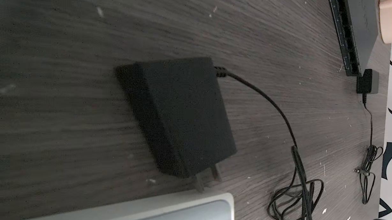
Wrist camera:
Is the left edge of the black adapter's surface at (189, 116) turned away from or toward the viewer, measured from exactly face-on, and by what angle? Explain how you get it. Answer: Normal (right, down, forward): (0.54, -0.05, -0.84)
Result: Toward the viewer by 31°.
